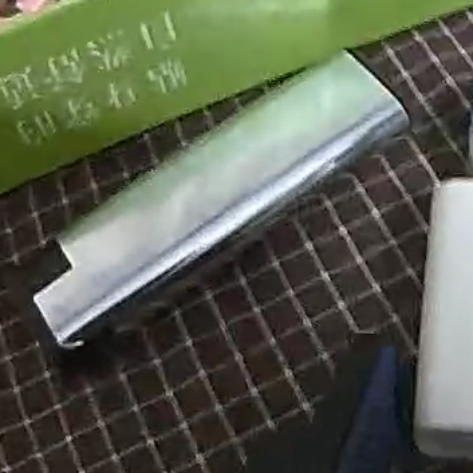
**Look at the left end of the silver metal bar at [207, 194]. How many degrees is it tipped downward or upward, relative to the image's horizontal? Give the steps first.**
Ends: left [36, 316]; right [384, 78]
Result: 34° down

